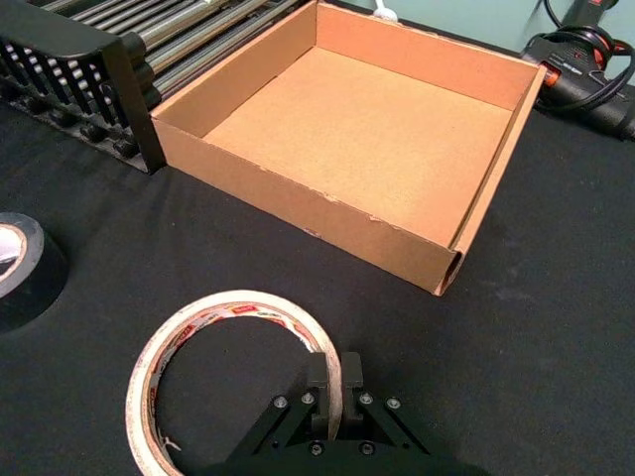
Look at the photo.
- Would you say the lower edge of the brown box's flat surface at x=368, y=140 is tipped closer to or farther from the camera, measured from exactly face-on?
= Closer
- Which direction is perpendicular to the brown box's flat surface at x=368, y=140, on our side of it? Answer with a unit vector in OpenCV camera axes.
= [0.02, -0.60, -0.80]
